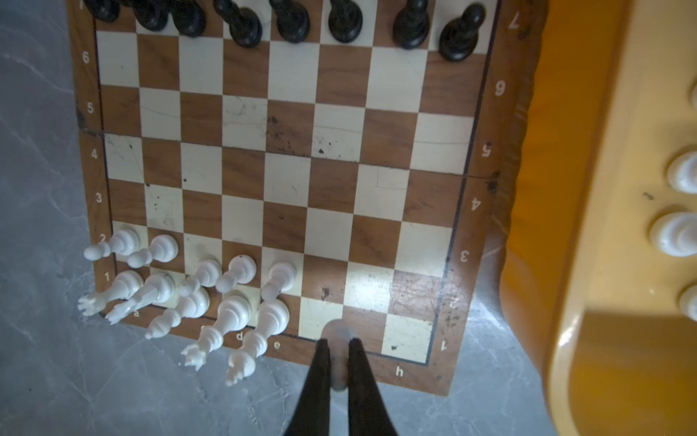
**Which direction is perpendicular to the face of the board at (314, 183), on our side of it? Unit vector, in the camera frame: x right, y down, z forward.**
[-0.12, 0.21, -0.97]

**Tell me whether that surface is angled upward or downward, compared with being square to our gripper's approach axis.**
up

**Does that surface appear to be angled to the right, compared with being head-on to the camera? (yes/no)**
no

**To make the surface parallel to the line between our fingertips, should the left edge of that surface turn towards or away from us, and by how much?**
turn it 10 degrees towards us

